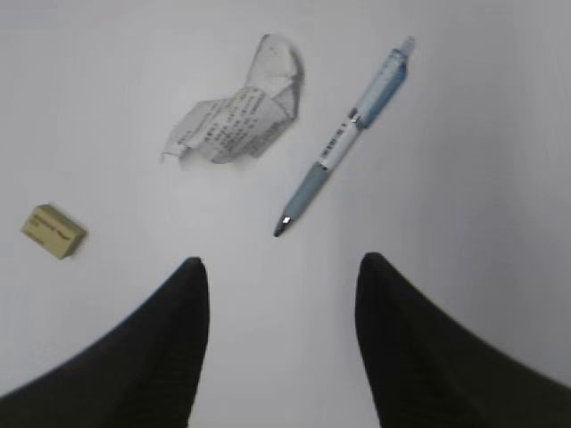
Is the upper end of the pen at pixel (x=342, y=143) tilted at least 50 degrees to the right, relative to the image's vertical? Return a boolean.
False
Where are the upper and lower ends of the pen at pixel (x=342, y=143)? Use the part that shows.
(x=417, y=41) and (x=273, y=235)
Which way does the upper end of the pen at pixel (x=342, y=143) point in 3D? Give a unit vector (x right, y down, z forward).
[0.59, -0.80, -0.15]
